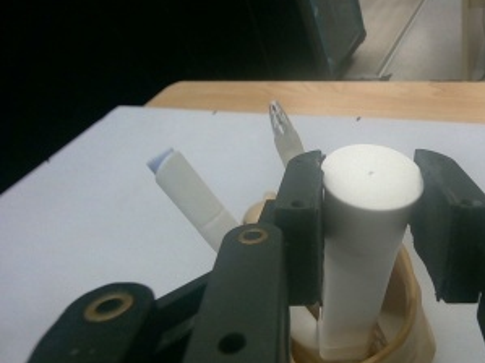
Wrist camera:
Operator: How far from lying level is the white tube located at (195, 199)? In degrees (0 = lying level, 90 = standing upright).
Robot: 63 degrees
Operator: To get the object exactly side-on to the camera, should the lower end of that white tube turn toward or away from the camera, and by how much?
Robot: Turn it toward the camera by 8 degrees
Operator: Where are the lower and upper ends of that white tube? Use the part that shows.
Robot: (231, 240) and (158, 155)
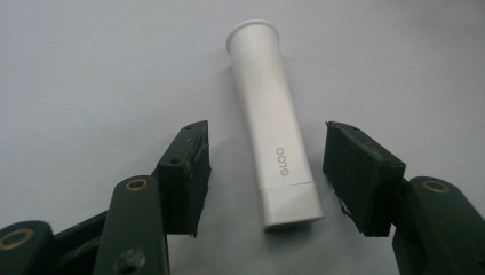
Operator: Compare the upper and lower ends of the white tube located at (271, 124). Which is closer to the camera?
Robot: The lower end
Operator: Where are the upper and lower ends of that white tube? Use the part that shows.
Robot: (247, 21) and (294, 225)
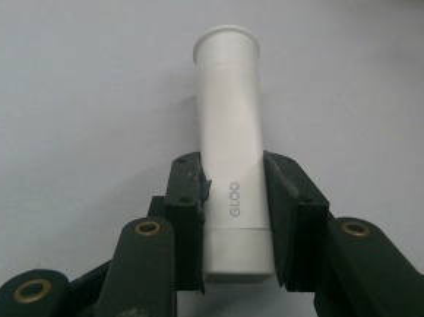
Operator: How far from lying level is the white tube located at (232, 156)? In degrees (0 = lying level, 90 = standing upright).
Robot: 9 degrees
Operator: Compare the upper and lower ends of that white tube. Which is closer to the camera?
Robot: The lower end
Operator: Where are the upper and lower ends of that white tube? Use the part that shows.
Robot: (222, 26) and (240, 281)
